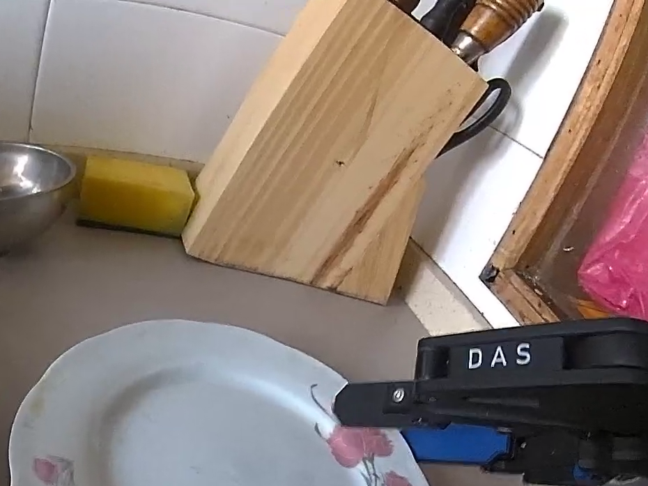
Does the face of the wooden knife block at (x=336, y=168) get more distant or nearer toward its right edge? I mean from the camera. More distant
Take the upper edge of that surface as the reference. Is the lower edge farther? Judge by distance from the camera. Yes
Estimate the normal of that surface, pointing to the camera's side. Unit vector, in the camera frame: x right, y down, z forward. (0.28, 0.45, -0.85)
